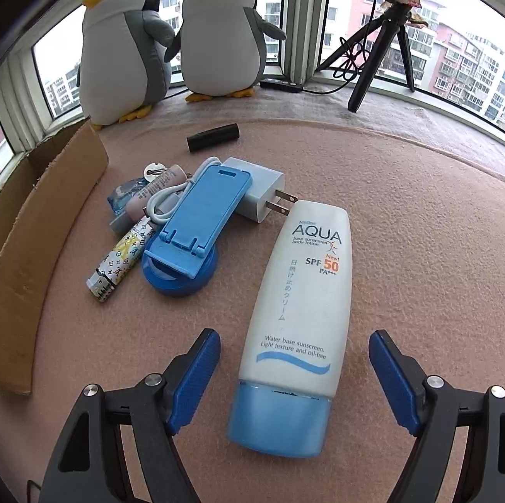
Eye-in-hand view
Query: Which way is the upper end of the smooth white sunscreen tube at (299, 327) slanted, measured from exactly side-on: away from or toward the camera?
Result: Away
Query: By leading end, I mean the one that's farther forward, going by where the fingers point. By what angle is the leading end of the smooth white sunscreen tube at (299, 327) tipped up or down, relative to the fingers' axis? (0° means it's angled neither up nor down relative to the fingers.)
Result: Up by 44°
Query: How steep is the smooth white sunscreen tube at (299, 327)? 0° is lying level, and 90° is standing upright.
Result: 2°
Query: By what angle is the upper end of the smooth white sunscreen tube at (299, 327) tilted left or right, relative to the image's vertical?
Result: Right by 11°
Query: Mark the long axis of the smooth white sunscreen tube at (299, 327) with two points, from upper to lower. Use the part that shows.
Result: (322, 197) and (272, 455)
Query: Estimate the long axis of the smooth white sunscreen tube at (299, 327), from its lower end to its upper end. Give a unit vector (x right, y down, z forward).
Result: x=0.28, y=-0.81, z=0.52
